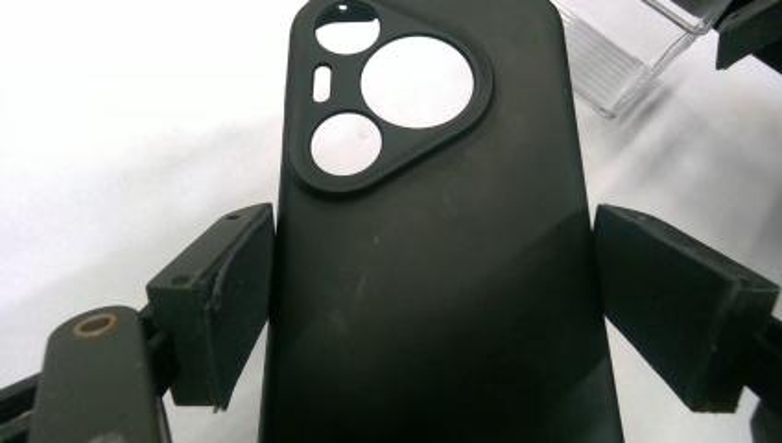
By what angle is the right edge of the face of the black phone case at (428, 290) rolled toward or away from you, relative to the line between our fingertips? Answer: 1 degree away from me
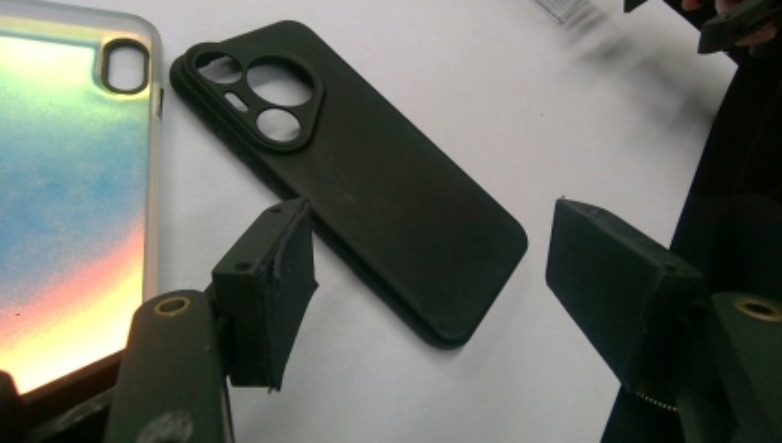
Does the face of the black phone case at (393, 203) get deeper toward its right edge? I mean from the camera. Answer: Yes
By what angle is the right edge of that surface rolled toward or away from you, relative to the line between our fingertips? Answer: 20 degrees away from me
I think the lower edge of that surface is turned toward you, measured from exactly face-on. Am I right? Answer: Yes
